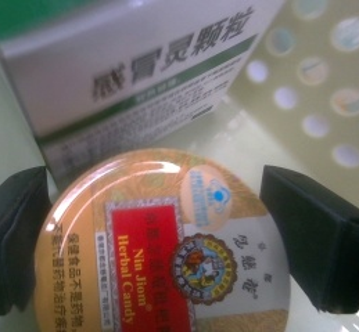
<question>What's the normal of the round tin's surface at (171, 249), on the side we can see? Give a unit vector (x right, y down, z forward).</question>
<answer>x=0.21, y=-0.24, z=-0.95</answer>
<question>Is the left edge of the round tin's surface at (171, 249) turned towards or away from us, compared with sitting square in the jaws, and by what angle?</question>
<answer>2° towards us</answer>
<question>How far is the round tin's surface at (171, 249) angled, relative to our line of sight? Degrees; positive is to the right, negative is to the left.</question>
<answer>10</answer>
